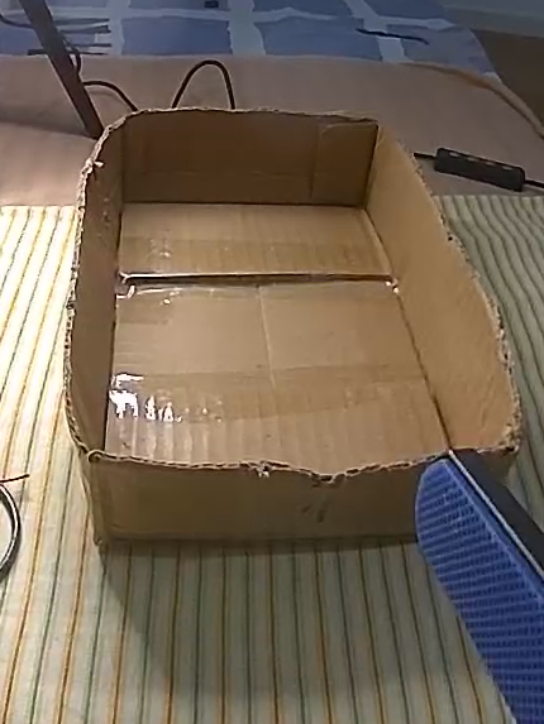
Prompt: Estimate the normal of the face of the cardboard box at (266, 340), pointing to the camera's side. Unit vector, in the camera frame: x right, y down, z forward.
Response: (0.10, -0.72, -0.69)

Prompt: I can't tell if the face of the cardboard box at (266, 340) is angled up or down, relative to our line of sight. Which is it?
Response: Up.

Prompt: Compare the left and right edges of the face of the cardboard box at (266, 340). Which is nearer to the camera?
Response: Left.

